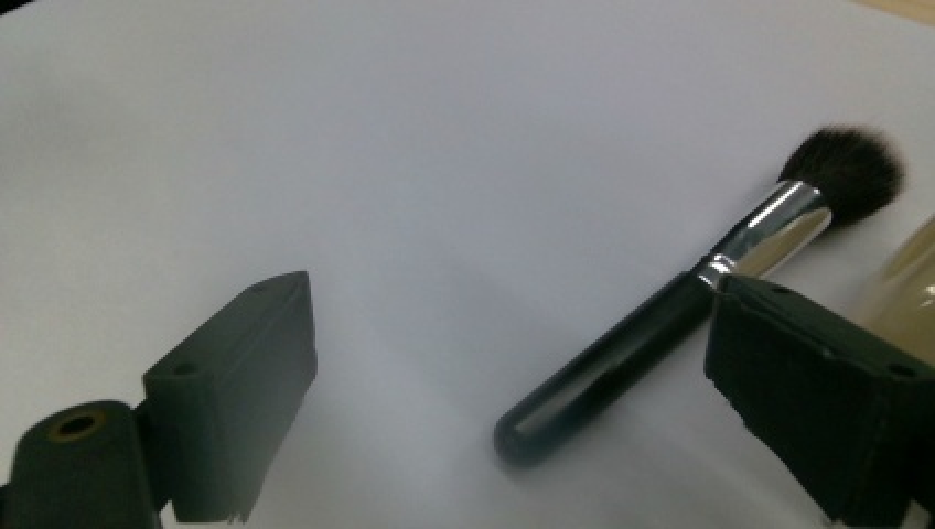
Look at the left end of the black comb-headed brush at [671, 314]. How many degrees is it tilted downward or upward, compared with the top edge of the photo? Down by 40°
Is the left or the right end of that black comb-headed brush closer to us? Left
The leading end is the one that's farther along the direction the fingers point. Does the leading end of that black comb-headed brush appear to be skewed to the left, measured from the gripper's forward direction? No
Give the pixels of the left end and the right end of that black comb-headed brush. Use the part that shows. [501, 456] and [882, 138]
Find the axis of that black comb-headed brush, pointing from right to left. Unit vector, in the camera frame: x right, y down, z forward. x=-0.80, y=0.57, z=-0.20
